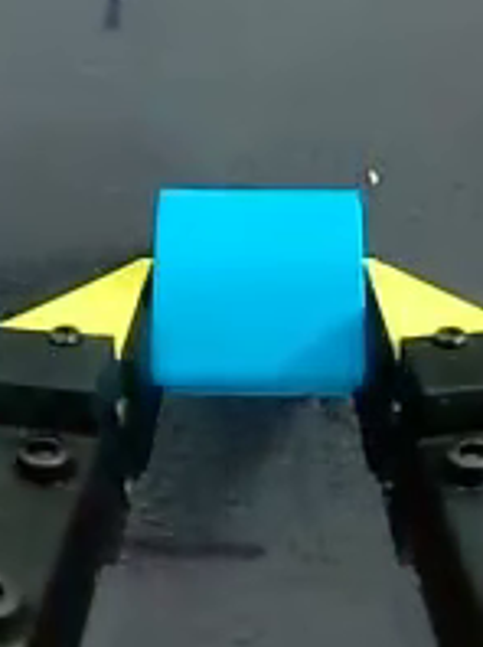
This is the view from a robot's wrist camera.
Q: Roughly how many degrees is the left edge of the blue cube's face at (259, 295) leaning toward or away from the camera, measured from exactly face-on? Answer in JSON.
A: {"direction": "toward", "degrees": 2}
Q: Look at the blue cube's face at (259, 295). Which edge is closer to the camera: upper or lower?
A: lower
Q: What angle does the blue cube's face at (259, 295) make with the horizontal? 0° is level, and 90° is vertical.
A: 2 deg
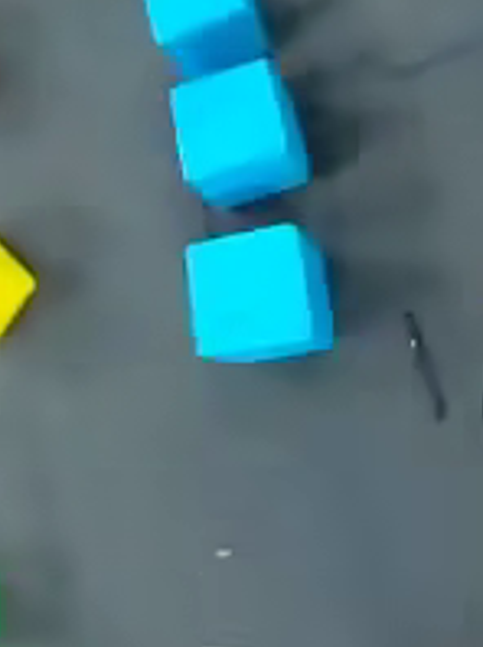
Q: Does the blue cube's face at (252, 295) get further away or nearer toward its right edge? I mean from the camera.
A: nearer
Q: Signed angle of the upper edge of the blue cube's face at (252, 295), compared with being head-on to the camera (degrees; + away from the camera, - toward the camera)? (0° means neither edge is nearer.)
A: 8
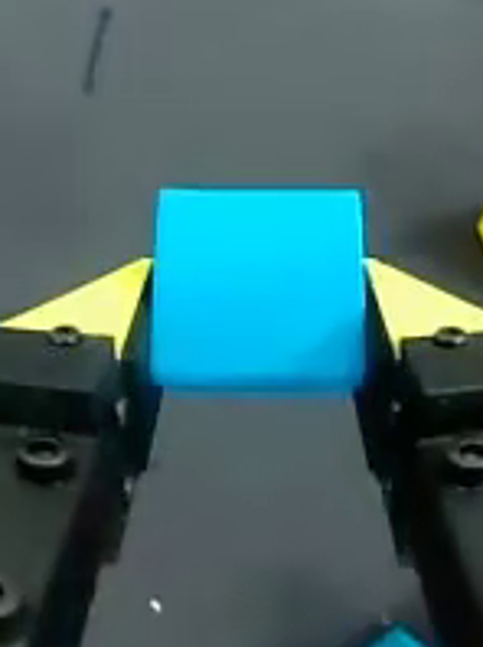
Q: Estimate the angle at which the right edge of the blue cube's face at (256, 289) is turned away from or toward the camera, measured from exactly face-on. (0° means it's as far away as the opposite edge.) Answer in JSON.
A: {"direction": "away", "degrees": 1}
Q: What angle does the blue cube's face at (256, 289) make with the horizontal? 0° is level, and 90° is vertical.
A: 9 deg
